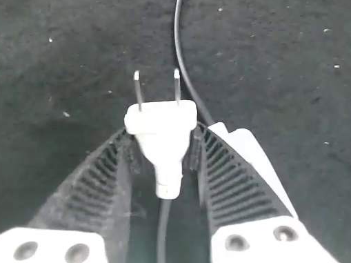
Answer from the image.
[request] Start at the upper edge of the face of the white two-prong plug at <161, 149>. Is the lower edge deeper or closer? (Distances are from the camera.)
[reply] deeper
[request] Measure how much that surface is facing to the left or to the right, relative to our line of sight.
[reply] 7 deg left
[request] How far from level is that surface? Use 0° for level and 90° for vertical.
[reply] 25 deg
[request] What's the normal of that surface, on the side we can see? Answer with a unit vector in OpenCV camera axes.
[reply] (-0.08, 0.28, -0.96)
